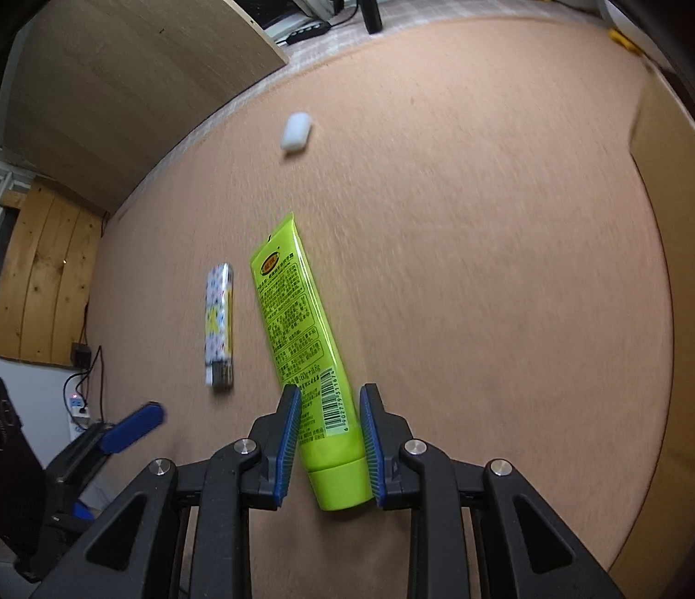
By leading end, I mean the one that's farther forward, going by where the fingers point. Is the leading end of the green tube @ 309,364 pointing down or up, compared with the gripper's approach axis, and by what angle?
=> 45° up.
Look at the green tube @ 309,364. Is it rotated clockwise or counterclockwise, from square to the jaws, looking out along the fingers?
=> Counterclockwise.
